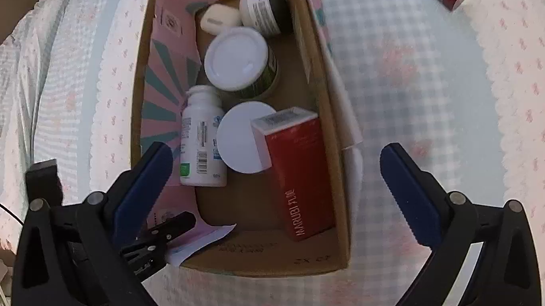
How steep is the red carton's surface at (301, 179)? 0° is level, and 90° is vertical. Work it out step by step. Normal (right, down, forward): [0.17, 0.33, -0.93]
Up: [-0.29, -0.01, -0.96]
Result: 33 degrees
